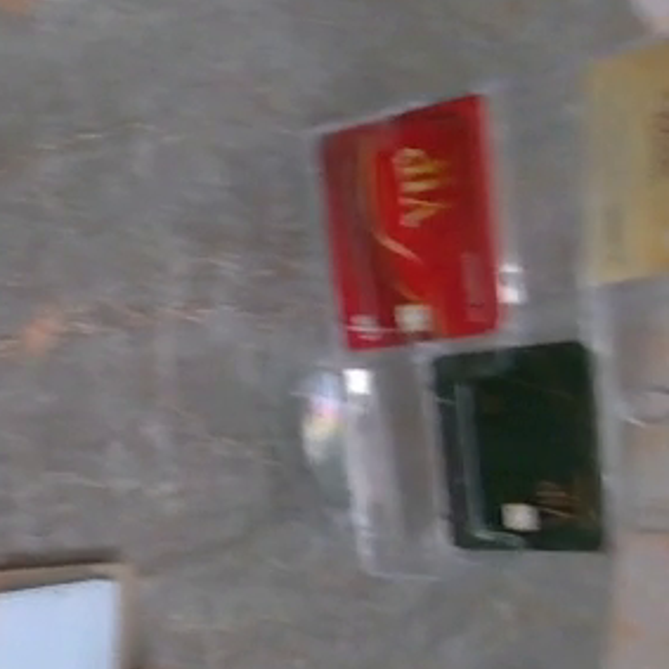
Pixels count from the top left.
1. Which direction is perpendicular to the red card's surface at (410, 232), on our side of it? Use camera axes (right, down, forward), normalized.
x=-0.14, y=0.23, z=-0.96
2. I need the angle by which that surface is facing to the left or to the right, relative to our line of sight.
4° left
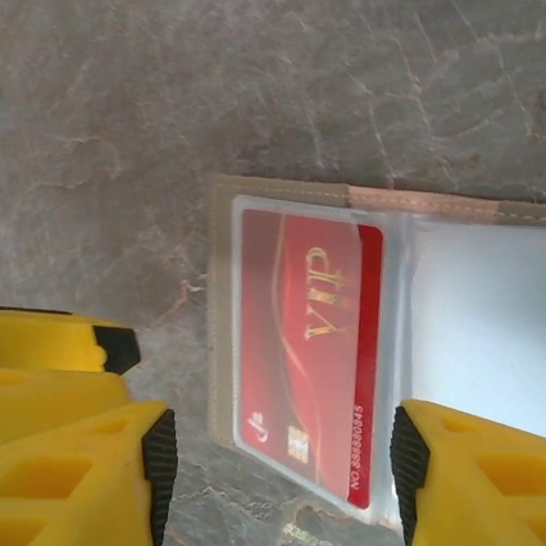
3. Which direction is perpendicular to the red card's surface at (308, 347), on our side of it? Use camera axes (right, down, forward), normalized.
x=-0.68, y=0.18, z=-0.71
